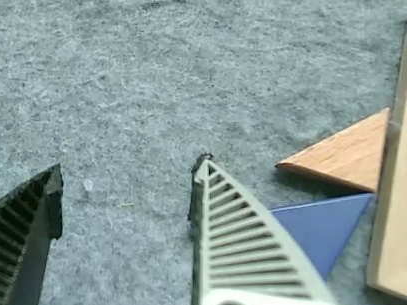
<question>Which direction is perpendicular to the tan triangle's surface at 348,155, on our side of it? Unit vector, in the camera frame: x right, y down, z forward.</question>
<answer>(0.15, -0.29, -0.94)</answer>
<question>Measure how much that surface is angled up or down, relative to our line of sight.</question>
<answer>up by 19 deg</answer>
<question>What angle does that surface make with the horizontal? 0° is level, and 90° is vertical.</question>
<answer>1 deg</answer>
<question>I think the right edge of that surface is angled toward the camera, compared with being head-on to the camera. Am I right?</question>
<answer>no</answer>
